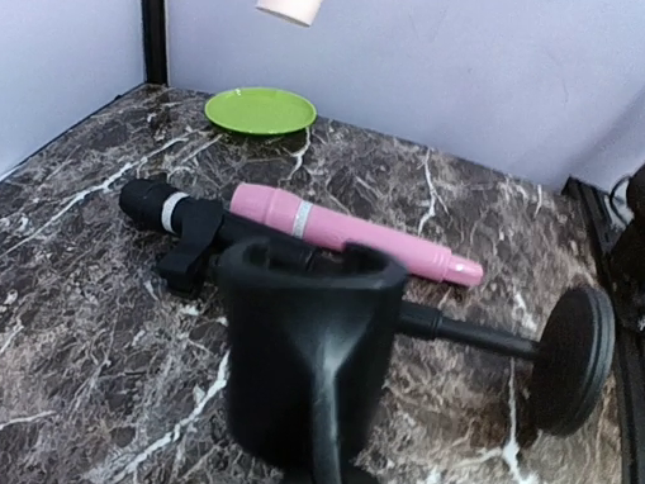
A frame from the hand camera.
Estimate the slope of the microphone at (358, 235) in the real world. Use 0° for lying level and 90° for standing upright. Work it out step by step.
Ends: right (482, 277); left (233, 197)
Axis, left to right (right, down, forward): x=0.95, y=0.30, z=0.00
Up: x=0.14, y=-0.75, z=-0.65
Result: 5°
